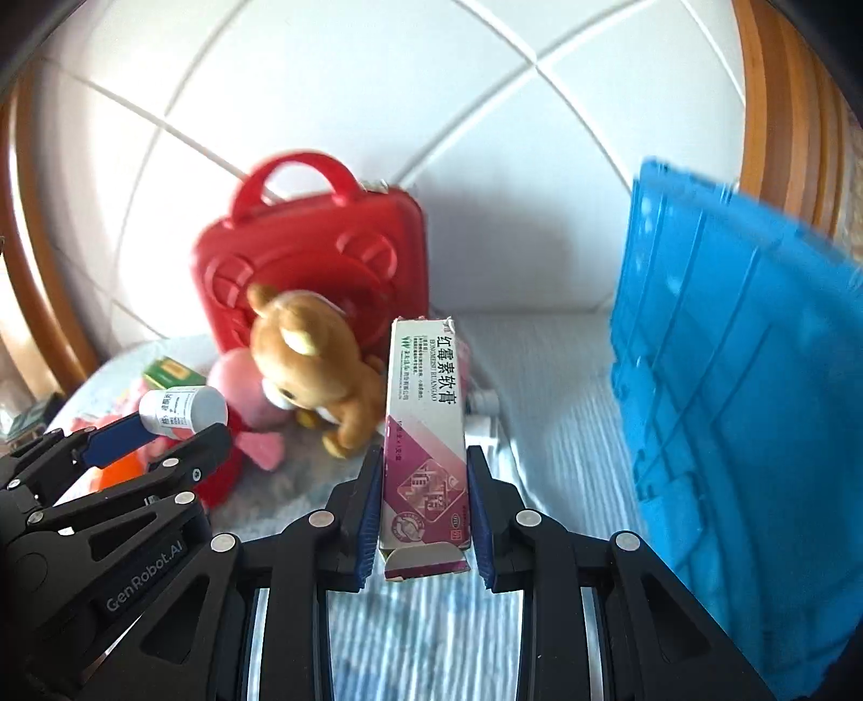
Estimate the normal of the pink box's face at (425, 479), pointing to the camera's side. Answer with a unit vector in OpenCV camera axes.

(-0.08, -0.63, -0.78)

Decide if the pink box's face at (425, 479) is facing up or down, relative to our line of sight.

up

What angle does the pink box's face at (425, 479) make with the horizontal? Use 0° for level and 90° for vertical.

14 degrees

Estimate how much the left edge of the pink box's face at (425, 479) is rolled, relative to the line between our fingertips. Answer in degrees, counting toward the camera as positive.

-5

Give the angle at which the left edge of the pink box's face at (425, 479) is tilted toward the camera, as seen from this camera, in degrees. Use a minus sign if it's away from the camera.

-5

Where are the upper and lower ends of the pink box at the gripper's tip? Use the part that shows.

(427, 318) and (422, 580)

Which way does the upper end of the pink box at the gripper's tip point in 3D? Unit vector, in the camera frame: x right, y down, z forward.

(0.00, -0.77, 0.64)

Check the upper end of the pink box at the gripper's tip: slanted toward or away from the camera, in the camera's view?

away

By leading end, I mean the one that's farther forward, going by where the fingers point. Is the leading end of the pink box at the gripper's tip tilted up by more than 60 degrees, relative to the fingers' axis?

no

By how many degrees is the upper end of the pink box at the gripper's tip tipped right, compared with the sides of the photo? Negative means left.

1

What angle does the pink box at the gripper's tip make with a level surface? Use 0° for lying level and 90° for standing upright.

13 degrees

